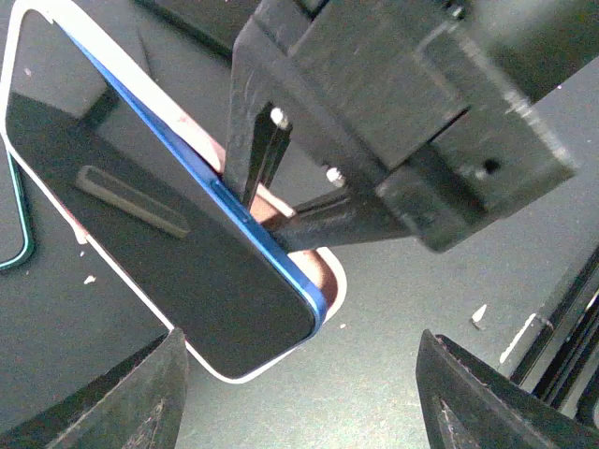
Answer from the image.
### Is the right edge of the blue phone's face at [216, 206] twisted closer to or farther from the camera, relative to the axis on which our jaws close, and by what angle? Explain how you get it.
Normal (right, down, forward): (-0.47, 0.40, -0.79)
Line between the fingertips: (1.00, 0.00, -0.02)
Result: 27° closer

